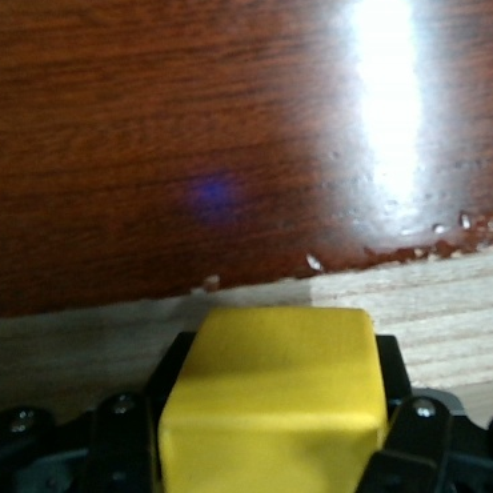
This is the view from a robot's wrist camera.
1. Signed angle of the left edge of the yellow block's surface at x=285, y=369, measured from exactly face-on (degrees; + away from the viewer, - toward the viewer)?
3
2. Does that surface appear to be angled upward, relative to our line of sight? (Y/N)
Y
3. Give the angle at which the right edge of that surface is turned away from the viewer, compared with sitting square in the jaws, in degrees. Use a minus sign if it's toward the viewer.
1
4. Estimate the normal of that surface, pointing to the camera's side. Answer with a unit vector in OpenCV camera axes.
x=-0.05, y=-0.92, z=-0.39
